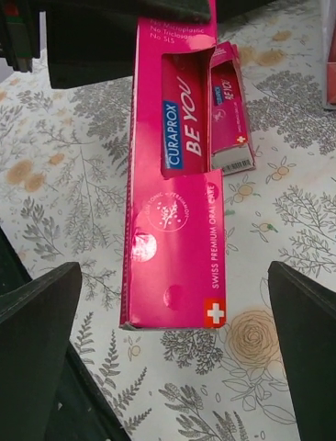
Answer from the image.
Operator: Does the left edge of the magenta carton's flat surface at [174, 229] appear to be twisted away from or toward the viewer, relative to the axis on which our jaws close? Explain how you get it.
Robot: Normal (right, down, forward): [0.13, -0.30, -0.95]
Line between the fingertips: [1.00, 0.00, -0.03]
Result: Toward
